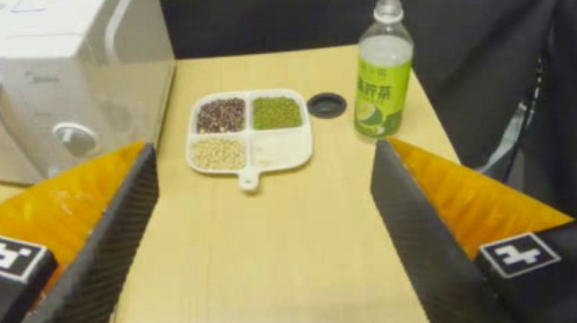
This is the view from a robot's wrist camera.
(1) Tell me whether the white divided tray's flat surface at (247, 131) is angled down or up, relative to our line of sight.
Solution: Up
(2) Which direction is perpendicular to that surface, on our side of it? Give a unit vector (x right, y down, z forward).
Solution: (-0.07, -0.60, -0.80)
